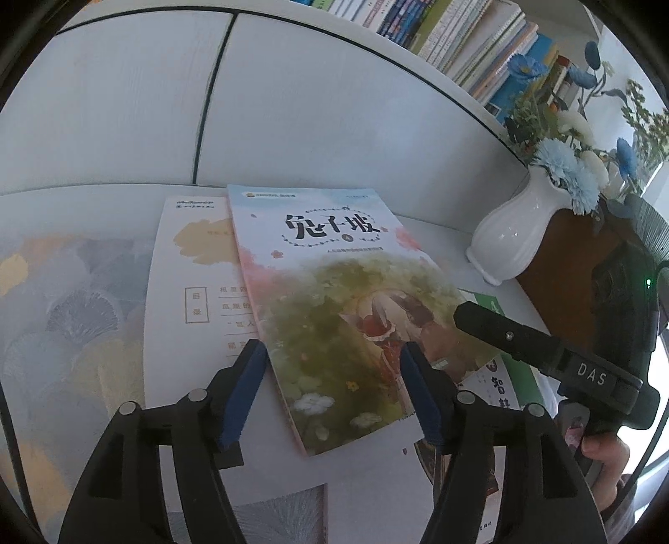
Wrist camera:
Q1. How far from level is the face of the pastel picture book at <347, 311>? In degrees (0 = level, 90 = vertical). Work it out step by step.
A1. Normal (right, down, forward): (0.28, -0.69, -0.67)
Up: (0.37, -0.69, -0.63)
Result: 6°

